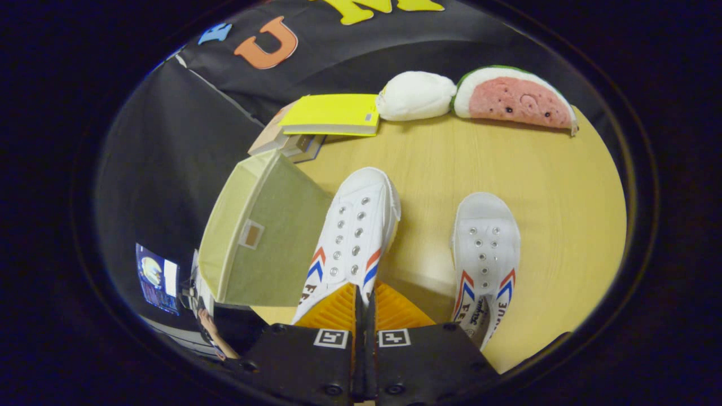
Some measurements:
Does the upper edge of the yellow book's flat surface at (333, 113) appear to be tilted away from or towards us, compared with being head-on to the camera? Away.
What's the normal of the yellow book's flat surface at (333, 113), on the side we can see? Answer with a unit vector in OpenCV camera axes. x=-0.03, y=-0.33, z=-0.94
